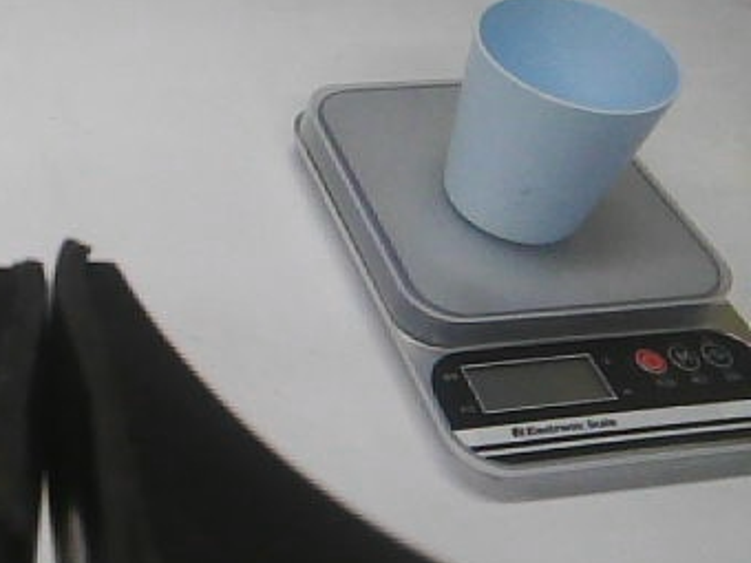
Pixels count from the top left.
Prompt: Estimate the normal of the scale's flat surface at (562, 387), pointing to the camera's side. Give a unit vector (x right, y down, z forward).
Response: x=0.30, y=-0.59, z=-0.75

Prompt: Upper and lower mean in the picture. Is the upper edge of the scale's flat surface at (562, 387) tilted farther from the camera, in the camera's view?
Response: Yep

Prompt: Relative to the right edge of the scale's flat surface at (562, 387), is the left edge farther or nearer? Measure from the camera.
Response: Nearer

